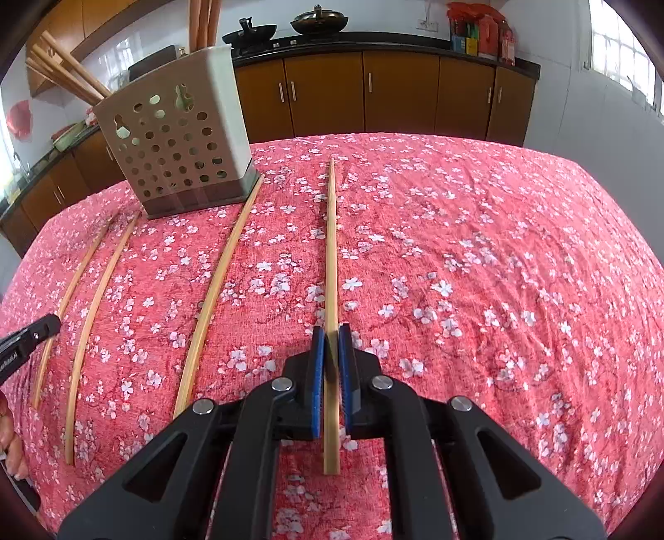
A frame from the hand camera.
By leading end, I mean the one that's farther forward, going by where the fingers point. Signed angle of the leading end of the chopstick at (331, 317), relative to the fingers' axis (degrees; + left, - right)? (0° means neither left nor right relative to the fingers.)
0
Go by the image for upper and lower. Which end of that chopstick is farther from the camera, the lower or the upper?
The upper end
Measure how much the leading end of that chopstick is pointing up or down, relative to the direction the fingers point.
36° up
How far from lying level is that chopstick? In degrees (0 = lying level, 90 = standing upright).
1°
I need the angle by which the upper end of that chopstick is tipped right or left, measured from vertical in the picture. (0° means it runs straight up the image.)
0°
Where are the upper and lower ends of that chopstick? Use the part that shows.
(331, 158) and (331, 474)
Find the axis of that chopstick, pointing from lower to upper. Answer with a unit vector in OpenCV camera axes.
x=0.00, y=-0.77, z=0.63
